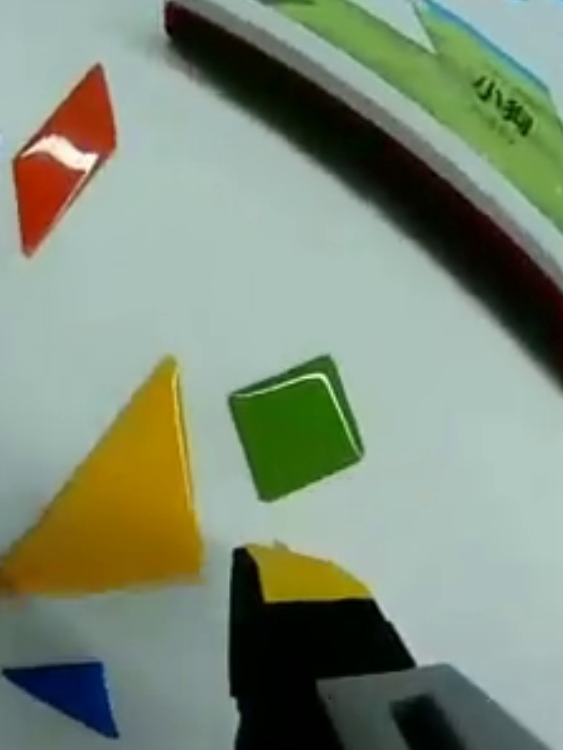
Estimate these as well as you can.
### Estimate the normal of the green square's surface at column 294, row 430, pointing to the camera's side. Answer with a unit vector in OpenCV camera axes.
[0.27, -0.04, -0.96]

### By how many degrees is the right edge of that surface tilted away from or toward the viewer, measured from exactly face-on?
17 degrees away

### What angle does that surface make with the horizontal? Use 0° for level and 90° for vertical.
0 degrees

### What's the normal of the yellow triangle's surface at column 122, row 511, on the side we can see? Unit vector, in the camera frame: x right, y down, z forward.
[0.27, -0.04, -0.96]

